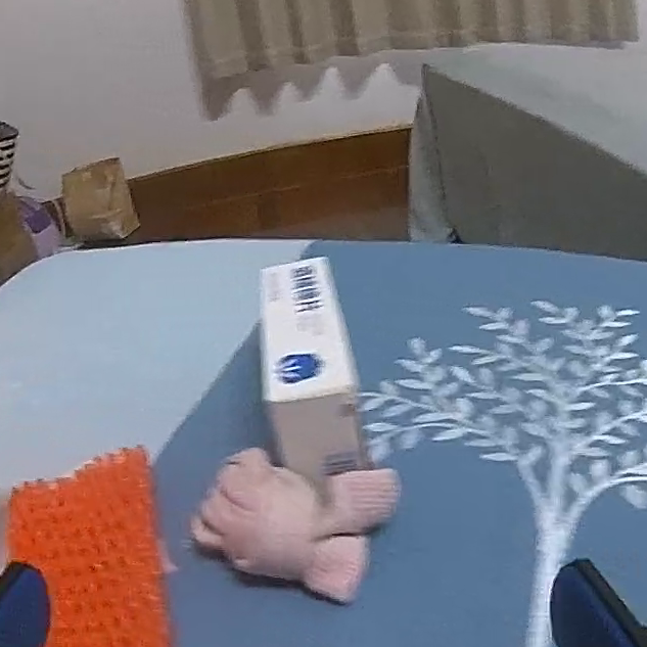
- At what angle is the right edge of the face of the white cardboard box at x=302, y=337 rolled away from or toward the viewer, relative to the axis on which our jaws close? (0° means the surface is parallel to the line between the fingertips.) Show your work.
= Normal (right, down, forward): x=-0.15, y=-0.84, z=-0.52
Line between the fingertips: x=1.00, y=0.01, z=0.03
Result: Toward the viewer by 10°
